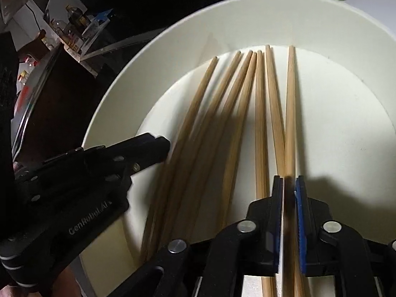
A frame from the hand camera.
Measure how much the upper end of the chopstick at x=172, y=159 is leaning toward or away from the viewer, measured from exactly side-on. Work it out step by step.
Ends: upper x=218, y=58; lower x=143, y=265
Axis, lower to upper (right, down, forward): (0.36, -0.92, 0.18)
Result: 7° away
